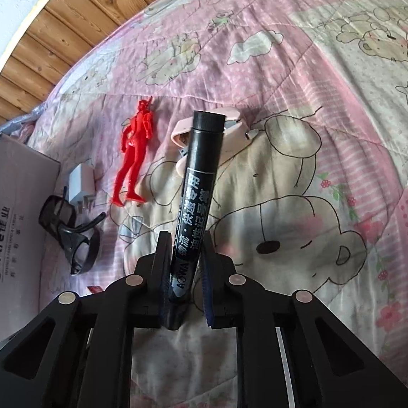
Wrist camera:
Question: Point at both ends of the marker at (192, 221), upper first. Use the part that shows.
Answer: (209, 110) and (172, 329)

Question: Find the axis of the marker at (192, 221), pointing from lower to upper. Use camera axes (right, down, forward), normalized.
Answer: (0.16, -0.89, -0.43)

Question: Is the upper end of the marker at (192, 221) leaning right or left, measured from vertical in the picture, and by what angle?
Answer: right by 9°

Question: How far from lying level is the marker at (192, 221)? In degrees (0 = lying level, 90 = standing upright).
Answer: 32°

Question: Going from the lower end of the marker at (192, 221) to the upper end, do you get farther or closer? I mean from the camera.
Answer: closer

